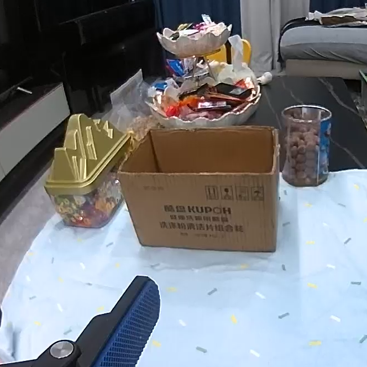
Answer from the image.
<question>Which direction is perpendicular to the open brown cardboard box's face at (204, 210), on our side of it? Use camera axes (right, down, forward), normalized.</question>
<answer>[-0.27, 0.58, -0.77]</answer>
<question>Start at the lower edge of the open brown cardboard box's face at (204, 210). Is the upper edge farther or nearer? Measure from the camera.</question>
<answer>nearer</answer>
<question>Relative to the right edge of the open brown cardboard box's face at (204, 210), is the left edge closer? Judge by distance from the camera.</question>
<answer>no</answer>
